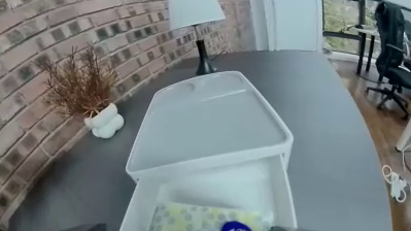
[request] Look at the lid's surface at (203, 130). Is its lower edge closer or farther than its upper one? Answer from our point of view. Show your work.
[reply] Normal (right, down, forward): (-0.19, -0.83, -0.52)
Result: Closer.
